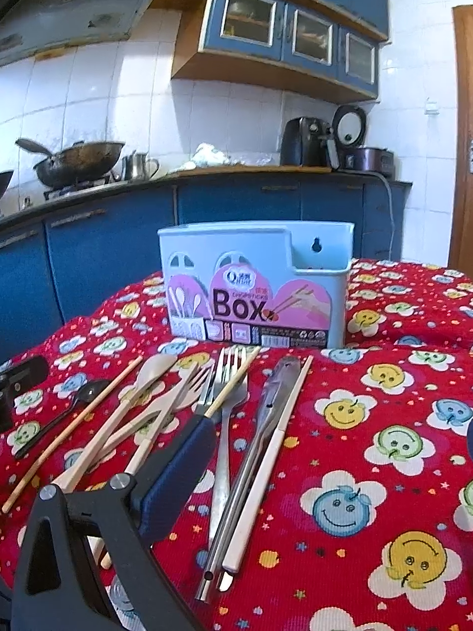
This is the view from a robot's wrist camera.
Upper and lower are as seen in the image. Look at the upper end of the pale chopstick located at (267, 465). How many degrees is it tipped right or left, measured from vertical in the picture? Right by 21 deg.
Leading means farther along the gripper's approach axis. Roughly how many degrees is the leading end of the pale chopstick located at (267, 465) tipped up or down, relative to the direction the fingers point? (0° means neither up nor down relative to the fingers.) Up by 12 deg.
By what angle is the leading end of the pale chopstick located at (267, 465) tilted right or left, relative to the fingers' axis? Right by 7 deg.
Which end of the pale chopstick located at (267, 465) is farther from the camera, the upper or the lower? The upper end.
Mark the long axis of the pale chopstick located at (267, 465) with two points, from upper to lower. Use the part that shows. (309, 355) and (227, 572)
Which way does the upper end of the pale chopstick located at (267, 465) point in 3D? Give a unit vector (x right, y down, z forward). (0.41, -0.41, 0.81)
